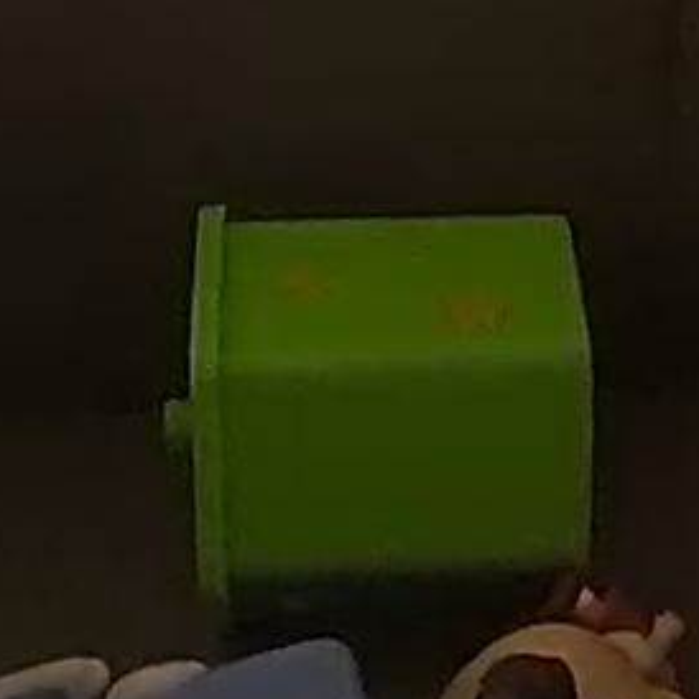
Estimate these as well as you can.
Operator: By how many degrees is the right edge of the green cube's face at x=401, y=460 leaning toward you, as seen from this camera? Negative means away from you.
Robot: -2
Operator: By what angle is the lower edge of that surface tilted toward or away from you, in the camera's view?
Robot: away by 15°
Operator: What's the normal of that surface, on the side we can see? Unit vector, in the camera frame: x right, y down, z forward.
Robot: (0.01, 0.21, -0.98)
